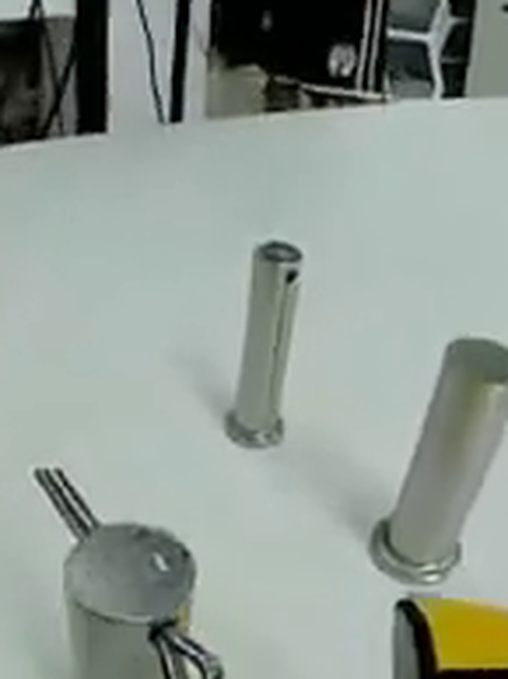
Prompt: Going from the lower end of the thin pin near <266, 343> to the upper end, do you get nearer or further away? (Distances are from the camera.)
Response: Nearer.

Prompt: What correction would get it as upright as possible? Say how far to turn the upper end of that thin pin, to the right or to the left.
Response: Turn it right by 1 degree.

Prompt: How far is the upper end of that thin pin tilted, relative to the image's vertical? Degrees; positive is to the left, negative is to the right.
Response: -7

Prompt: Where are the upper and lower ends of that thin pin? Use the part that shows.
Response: <277, 239> and <252, 446>

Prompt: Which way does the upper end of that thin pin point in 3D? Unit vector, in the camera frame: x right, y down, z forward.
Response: (0.09, -0.85, -0.52)

